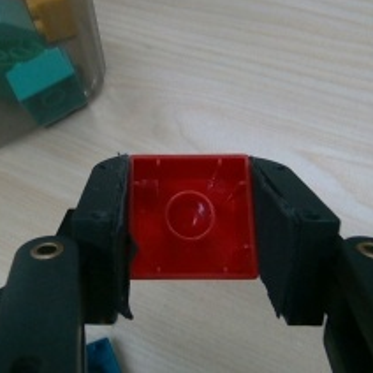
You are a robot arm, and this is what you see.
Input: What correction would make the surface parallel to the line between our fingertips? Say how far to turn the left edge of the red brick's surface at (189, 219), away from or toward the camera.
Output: turn it 4° toward the camera
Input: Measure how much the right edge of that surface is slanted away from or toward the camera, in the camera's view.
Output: 1° away
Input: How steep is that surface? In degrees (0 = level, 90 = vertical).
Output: 3°
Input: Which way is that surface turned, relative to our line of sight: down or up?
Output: up
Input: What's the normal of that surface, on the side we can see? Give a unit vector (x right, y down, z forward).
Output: x=0.01, y=-0.35, z=-0.94
